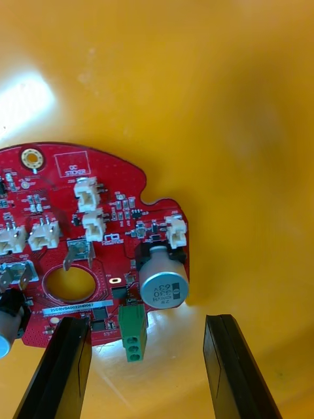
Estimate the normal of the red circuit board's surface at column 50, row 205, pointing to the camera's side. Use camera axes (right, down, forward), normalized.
x=0.13, y=0.46, z=-0.88
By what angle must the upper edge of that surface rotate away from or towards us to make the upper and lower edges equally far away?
turn it 27° away from us
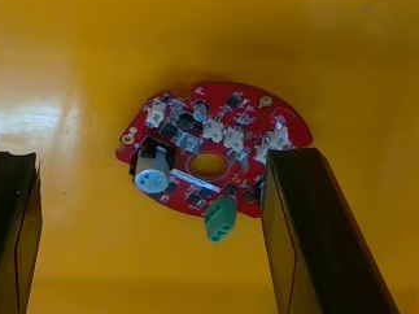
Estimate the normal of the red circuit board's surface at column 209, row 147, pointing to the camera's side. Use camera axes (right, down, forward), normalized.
x=0.02, y=0.76, z=-0.65
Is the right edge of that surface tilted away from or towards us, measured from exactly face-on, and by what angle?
2° away from us
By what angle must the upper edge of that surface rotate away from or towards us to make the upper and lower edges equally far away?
turn it 49° away from us
